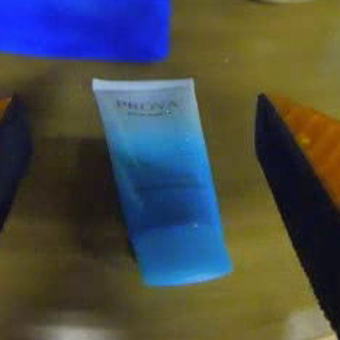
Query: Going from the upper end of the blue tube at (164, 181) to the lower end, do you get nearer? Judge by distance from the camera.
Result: Yes
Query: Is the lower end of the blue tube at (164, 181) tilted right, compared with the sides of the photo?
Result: Yes
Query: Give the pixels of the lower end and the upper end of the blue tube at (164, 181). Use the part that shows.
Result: (186, 286) and (142, 72)
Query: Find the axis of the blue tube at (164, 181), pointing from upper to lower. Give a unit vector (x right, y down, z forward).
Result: x=0.16, y=0.90, z=-0.40
